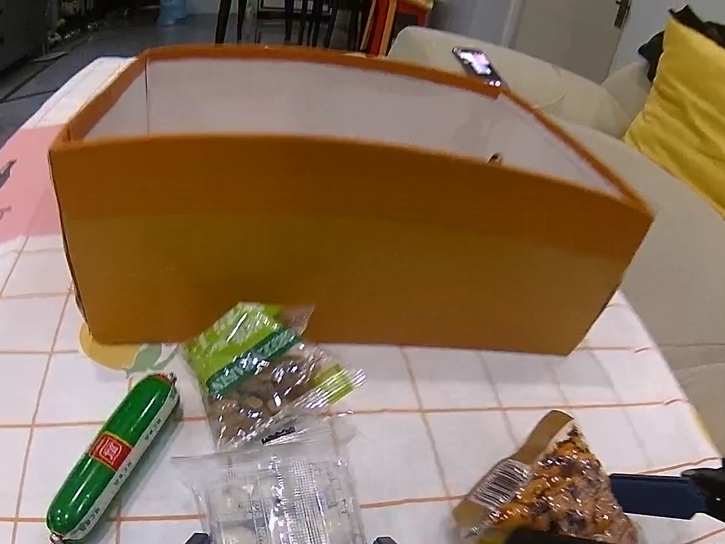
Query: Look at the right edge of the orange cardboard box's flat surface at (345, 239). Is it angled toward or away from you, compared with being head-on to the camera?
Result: Away
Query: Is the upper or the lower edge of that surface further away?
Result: Lower
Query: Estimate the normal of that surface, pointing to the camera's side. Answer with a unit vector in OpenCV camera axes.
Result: x=0.17, y=0.60, z=-0.78
